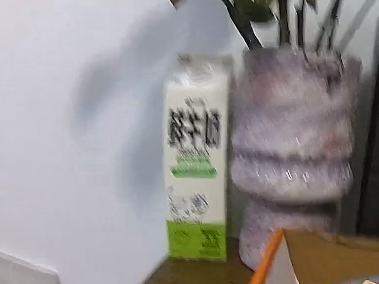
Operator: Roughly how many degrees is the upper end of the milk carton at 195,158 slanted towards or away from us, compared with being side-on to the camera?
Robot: 12° towards.
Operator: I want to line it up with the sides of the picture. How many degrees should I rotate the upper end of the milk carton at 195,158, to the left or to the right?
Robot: Turn it 1° right.
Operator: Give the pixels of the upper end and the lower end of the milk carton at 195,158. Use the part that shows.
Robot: 198,55 and 201,261
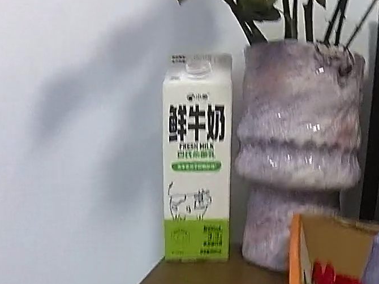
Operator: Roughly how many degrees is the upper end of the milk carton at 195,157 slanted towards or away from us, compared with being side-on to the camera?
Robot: 5° towards.
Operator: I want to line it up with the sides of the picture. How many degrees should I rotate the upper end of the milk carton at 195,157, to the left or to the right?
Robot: Turn it 1° right.
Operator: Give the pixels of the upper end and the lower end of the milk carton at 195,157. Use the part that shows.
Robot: 194,55 and 198,260
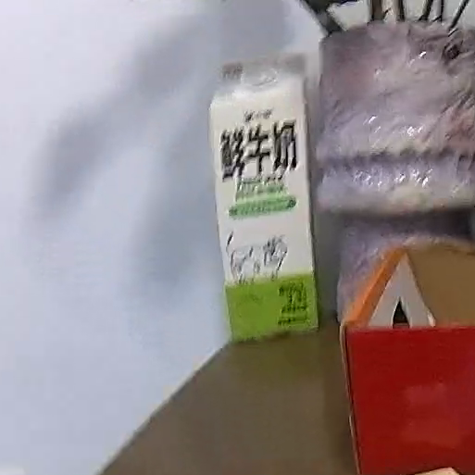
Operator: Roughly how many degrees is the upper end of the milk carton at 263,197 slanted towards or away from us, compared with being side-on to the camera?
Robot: 2° towards.
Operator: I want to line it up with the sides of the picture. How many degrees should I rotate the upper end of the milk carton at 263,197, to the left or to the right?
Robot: Turn it 6° right.
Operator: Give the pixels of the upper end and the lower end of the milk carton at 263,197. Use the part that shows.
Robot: 253,60 and 280,335
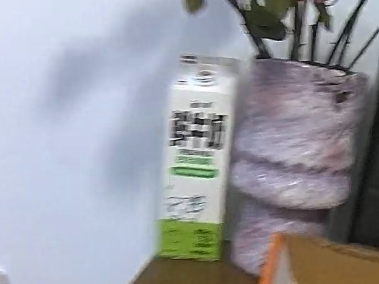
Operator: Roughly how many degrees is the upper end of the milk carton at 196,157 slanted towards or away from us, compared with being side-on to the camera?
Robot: 13° towards.
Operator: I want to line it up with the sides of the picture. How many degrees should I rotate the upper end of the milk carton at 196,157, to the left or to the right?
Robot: Turn it 6° left.
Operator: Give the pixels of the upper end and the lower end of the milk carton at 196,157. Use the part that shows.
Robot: 209,56 and 187,258
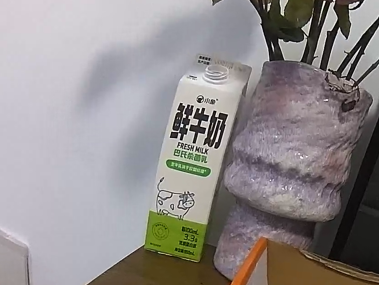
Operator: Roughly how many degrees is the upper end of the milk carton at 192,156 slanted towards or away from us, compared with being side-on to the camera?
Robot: 9° towards.
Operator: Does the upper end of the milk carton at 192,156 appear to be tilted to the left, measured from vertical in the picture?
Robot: No.
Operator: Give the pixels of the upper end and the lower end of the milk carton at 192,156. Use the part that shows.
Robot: 222,59 and 172,256
